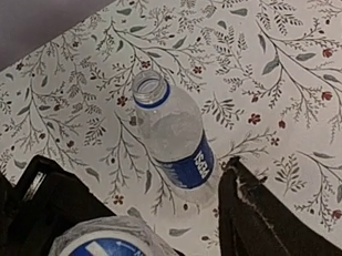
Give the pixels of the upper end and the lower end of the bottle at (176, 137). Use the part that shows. (144, 70) and (207, 204)
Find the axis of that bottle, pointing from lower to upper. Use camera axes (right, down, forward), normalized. (-0.27, -0.58, -0.77)
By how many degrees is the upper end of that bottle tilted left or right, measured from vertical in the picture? 25° left.
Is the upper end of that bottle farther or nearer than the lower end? Nearer.
